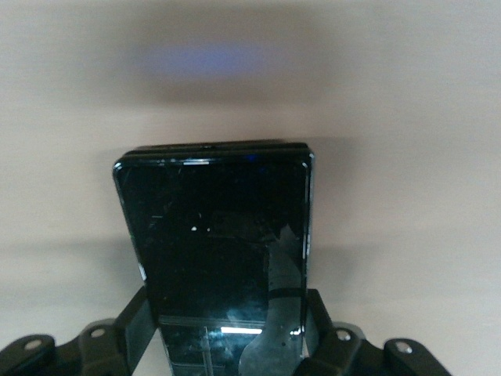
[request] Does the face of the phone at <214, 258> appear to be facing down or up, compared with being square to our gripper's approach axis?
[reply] Down.
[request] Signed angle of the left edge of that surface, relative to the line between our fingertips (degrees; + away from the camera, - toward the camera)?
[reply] 4
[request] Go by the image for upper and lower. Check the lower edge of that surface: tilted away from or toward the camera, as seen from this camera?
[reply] Away.
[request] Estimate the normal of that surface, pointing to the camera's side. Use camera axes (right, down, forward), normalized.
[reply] (-0.06, 0.41, -0.91)
